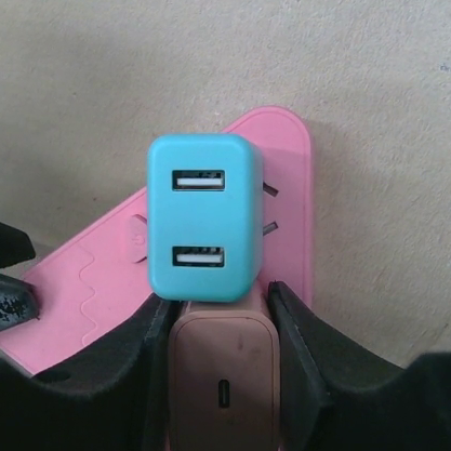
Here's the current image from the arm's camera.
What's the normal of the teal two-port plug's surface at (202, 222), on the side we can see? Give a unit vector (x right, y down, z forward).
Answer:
x=-0.09, y=0.08, z=-0.99
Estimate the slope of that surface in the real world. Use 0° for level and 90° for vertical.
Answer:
14°.
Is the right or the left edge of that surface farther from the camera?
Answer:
Left.
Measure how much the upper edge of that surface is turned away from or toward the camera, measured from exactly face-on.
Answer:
4° toward.
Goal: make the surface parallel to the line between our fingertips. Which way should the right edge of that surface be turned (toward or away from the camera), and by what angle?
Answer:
Turn it 5° away from the camera.
